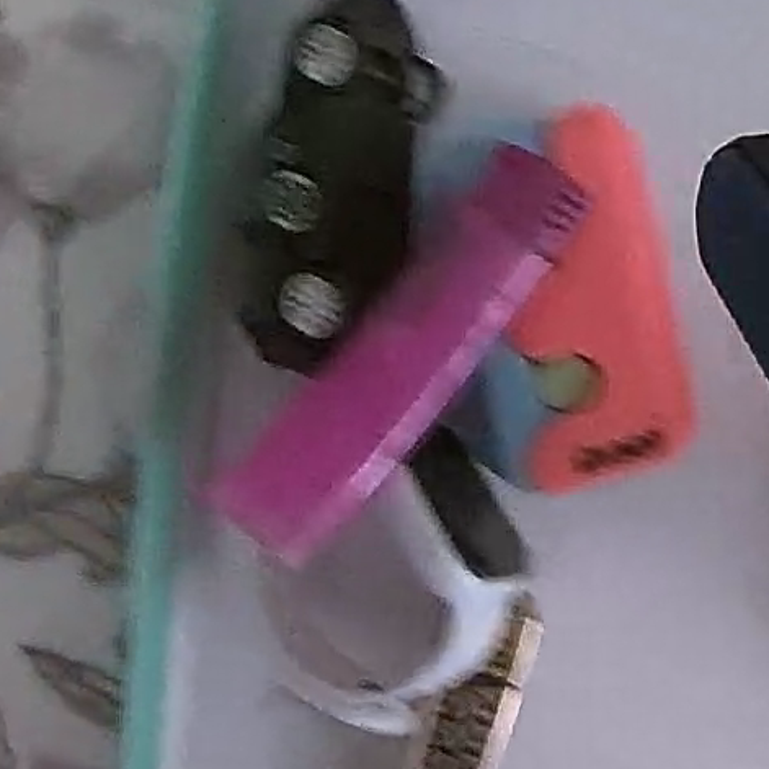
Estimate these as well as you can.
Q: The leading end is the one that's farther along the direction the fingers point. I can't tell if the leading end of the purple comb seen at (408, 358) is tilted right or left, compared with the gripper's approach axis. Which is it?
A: right
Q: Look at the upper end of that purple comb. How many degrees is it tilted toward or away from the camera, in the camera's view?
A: 5 degrees away from the camera
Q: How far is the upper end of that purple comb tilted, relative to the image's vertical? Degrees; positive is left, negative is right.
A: -38
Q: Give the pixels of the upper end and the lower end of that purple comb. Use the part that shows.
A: (552, 163) and (252, 541)
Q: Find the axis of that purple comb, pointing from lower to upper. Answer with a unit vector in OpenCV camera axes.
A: [0.61, -0.79, 0.05]
